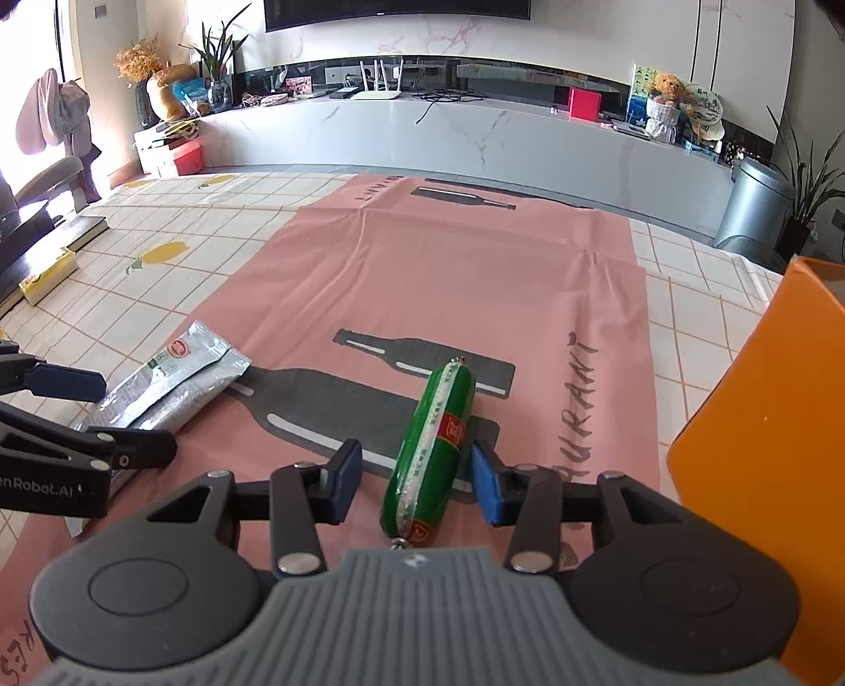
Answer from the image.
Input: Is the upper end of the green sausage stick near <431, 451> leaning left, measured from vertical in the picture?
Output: no
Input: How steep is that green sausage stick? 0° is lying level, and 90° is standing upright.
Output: 6°
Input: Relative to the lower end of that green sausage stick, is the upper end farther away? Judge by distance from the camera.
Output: yes
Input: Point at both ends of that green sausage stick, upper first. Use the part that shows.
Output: <461, 357> and <400, 543>
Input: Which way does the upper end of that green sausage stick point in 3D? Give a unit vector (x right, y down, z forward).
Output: (0.29, -0.74, 0.61)
